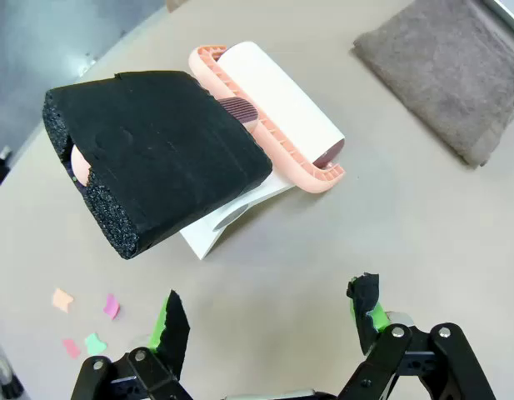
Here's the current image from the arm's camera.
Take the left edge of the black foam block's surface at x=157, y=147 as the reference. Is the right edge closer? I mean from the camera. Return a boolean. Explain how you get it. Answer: Normal (right, down, forward): (0.51, -0.51, -0.70)
Result: False
